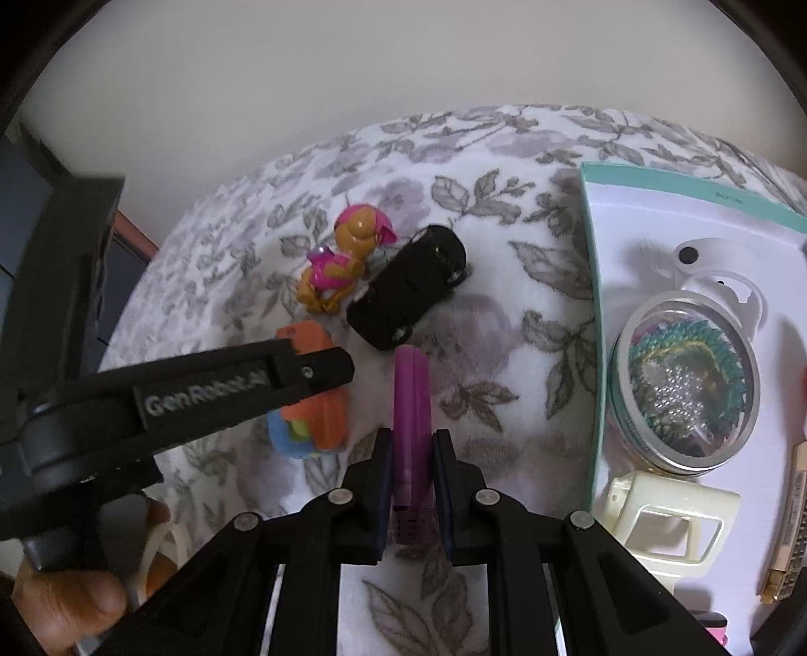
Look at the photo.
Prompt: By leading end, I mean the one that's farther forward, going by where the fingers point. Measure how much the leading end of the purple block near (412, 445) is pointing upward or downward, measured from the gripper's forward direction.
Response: Up by 47°.

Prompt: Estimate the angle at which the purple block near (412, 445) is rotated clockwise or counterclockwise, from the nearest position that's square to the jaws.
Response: CCW by 1°.

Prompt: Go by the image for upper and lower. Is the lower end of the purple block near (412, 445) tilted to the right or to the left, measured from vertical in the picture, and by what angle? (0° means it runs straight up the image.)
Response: Right by 1°.

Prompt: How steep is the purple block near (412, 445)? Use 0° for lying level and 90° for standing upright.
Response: 2°.

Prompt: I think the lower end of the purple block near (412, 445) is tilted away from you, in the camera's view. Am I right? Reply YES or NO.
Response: NO

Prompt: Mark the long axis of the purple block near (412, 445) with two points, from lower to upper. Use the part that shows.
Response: (414, 545) and (411, 345)

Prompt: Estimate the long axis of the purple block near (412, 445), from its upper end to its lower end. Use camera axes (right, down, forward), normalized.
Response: x=0.00, y=0.84, z=-0.54

